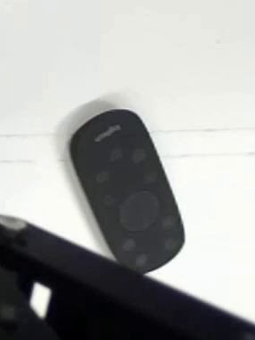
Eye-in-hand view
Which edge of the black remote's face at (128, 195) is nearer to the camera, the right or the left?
the left edge
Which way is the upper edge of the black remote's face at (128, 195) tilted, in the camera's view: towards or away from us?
towards us
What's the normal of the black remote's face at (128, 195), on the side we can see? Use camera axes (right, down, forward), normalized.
(0.61, 0.32, -0.73)
